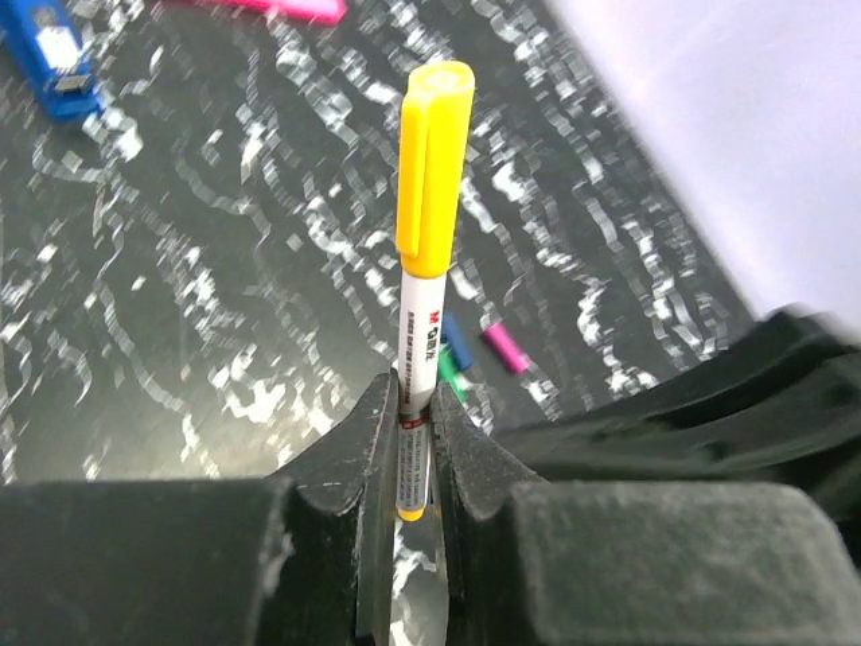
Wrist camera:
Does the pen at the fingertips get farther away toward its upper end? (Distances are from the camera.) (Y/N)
N

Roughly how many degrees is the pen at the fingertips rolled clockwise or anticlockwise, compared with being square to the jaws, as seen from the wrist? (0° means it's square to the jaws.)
3 degrees clockwise

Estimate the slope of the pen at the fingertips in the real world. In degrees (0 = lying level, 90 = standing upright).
57 degrees

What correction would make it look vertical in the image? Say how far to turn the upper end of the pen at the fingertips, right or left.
turn it 4 degrees left

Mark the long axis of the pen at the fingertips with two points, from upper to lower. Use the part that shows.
[438, 60] and [408, 520]

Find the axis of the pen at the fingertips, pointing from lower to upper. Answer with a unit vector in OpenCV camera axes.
[0.06, -0.78, -0.63]

